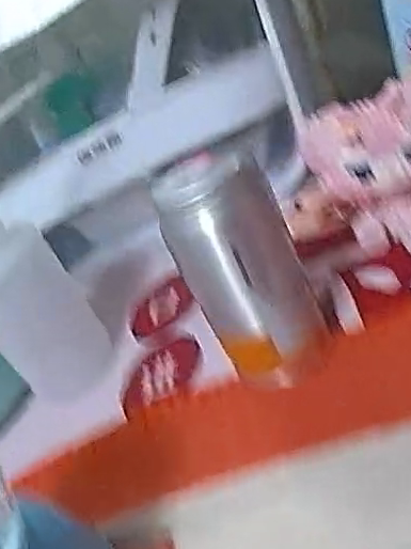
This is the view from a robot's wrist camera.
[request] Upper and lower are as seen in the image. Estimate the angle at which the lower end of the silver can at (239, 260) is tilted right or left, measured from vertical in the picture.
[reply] 23 degrees right
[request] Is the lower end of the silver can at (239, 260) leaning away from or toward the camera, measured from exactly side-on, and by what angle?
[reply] 21 degrees away
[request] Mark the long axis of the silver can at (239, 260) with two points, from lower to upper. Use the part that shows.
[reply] (287, 365) and (196, 153)
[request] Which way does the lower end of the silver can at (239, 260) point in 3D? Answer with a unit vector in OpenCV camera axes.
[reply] (0.43, 0.83, 0.34)
